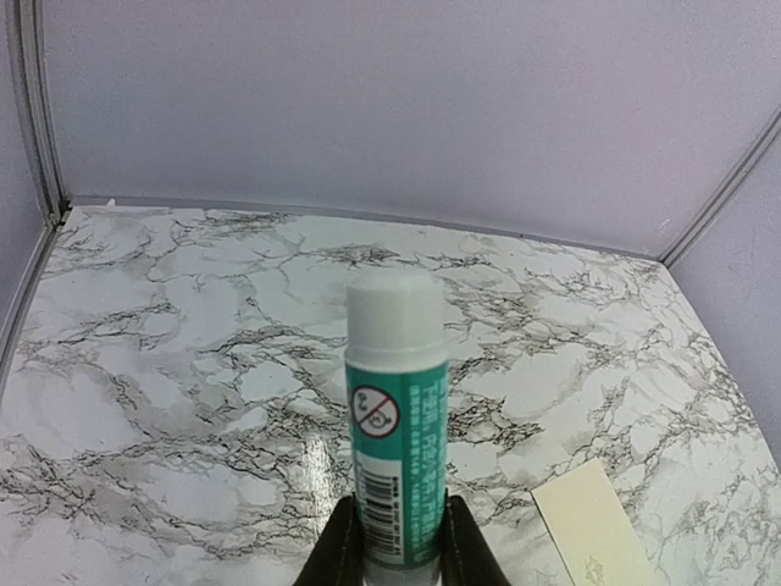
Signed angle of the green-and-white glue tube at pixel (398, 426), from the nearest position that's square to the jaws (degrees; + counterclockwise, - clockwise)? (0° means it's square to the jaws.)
1
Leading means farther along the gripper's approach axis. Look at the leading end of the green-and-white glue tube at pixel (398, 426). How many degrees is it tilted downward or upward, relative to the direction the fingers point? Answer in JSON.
{"direction": "up", "degrees": 73}
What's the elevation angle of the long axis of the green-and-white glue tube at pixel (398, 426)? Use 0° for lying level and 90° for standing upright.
45°
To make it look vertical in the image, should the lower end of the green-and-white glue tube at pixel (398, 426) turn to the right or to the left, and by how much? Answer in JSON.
{"turn": "left", "degrees": 2}
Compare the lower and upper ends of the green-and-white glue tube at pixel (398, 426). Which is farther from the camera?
lower
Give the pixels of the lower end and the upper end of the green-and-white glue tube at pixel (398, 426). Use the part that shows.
(405, 584) and (392, 268)
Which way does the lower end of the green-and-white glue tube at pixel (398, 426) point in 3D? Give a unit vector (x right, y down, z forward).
x=0.04, y=0.99, z=0.10
